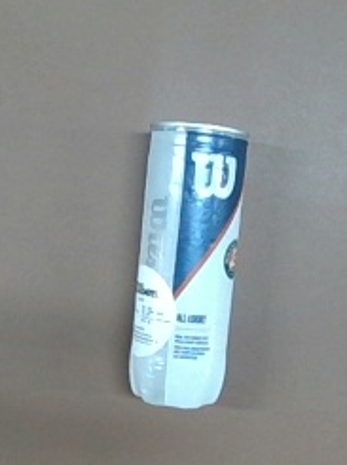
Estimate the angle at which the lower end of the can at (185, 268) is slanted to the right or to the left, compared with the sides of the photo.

4 degrees left

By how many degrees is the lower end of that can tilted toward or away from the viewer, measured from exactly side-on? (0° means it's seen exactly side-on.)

5 degrees away

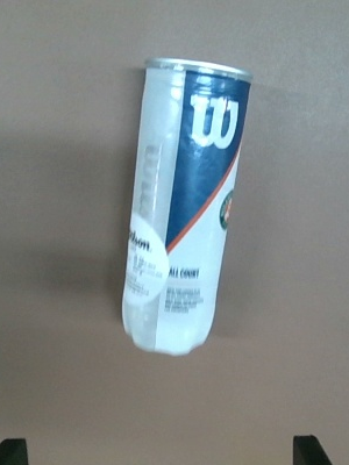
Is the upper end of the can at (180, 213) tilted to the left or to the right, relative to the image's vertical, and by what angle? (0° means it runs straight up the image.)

8 degrees right

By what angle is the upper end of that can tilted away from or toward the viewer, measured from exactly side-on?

14 degrees toward

